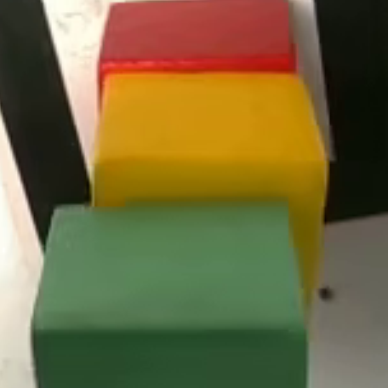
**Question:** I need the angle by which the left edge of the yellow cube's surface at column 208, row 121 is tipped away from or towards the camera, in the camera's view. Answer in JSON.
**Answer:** {"direction": "towards", "degrees": 1}

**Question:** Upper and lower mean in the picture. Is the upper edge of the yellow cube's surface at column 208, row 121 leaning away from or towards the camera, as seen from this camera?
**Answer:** Away.

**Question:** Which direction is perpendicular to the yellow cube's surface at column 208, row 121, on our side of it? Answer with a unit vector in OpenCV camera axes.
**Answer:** (0.01, -0.86, -0.50)

